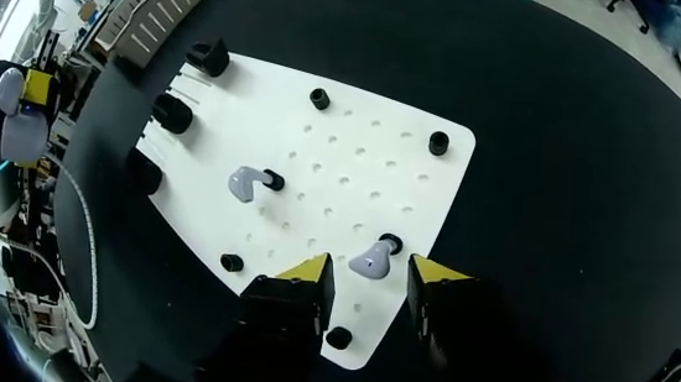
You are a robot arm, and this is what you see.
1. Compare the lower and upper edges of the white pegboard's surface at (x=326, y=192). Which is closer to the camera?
lower
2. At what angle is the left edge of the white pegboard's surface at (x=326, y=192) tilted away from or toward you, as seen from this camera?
19 degrees away
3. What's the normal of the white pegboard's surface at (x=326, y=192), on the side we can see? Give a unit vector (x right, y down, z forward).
[-0.27, -0.21, -0.94]
